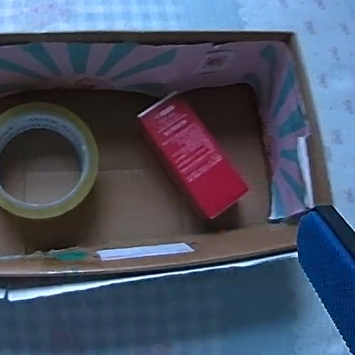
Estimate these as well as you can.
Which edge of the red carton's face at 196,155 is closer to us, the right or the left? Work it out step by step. Normal (right, down, forward): x=0.12, y=-0.14, z=-0.98
Result: The left edge.
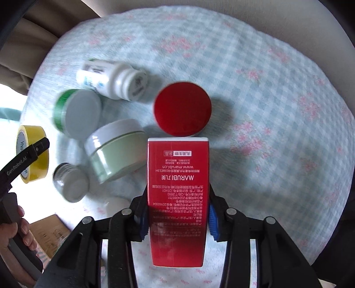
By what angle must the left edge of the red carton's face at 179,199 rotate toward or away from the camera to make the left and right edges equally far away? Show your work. Normal (right, down, forward): x=-0.06, y=-0.16, z=-0.99
Result: Turn it toward the camera by 3 deg.
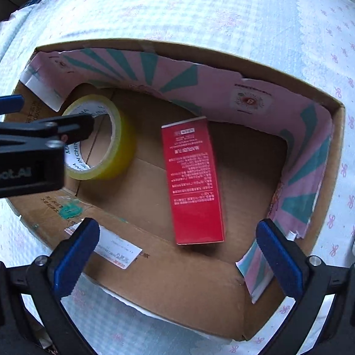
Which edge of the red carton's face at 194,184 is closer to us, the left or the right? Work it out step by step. Normal (right, down, forward): x=-0.31, y=-0.03, z=-0.95
Result: The right edge.
